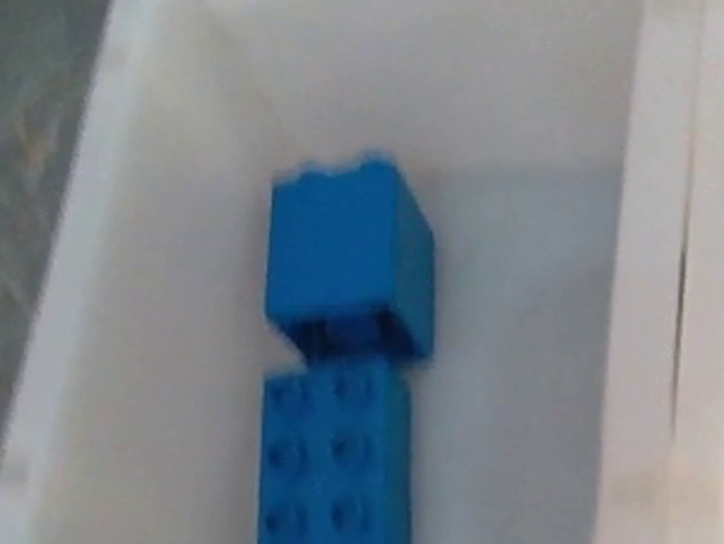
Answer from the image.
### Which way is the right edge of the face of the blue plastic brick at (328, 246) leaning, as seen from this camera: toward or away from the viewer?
toward

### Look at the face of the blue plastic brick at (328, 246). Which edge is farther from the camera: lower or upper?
upper

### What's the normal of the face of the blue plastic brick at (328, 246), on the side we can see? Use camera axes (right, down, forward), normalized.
x=-0.40, y=-0.51, z=-0.76

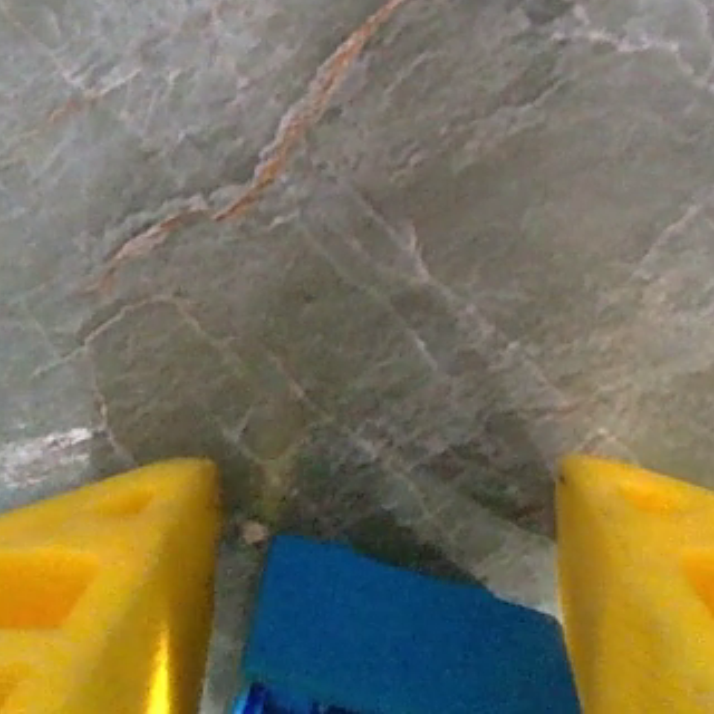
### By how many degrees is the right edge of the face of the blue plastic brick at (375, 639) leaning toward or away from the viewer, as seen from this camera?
12° away

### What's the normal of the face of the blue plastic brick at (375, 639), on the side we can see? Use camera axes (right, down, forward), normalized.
x=0.15, y=-0.78, z=-0.61

